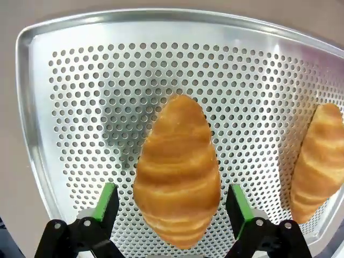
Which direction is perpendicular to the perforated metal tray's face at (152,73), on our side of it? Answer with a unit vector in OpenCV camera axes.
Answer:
x=0.09, y=0.30, z=-0.95
